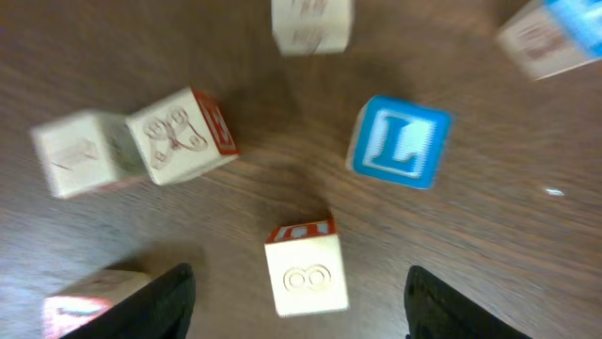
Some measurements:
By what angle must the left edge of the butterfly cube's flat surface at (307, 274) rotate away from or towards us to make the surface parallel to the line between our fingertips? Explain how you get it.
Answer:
Normal (right, down, forward): x=-0.08, y=0.06, z=-1.00
Line between the fingertips: x=1.00, y=0.01, z=0.00
Result: turn it 5 degrees towards us
